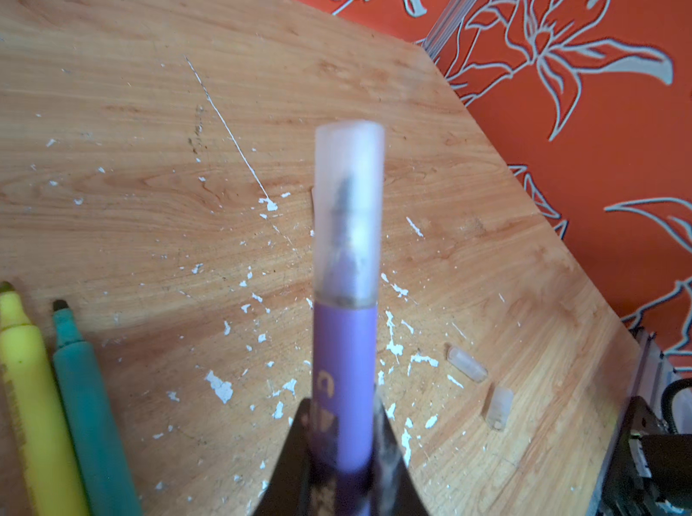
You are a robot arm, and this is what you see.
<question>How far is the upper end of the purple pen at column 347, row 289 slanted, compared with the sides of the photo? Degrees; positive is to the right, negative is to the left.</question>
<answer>0</answer>
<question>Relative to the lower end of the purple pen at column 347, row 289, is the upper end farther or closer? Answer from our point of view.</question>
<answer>closer</answer>
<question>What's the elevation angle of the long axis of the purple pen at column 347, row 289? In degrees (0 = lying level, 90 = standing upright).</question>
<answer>33°</answer>
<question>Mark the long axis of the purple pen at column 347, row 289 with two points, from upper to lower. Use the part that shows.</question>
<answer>column 348, row 120 and column 346, row 486</answer>
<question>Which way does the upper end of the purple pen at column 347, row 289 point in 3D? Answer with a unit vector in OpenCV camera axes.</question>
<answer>(0.01, -0.99, -0.12)</answer>
